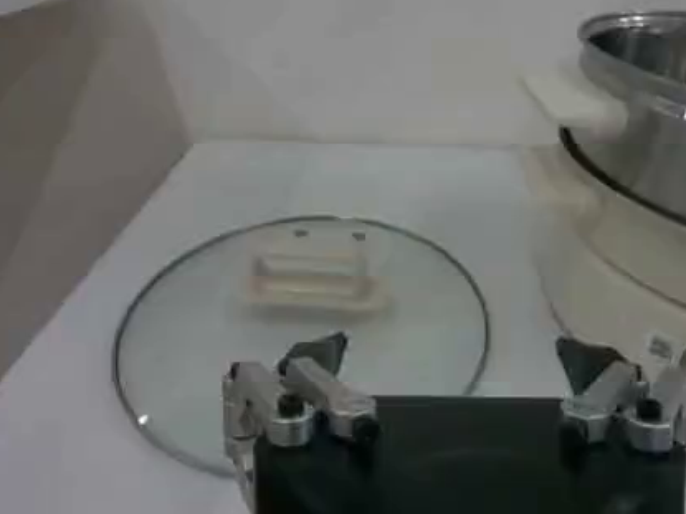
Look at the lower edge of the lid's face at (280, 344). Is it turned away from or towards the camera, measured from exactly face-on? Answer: towards
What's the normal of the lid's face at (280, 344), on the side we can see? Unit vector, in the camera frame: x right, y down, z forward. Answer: x=-0.02, y=-0.79, z=-0.61
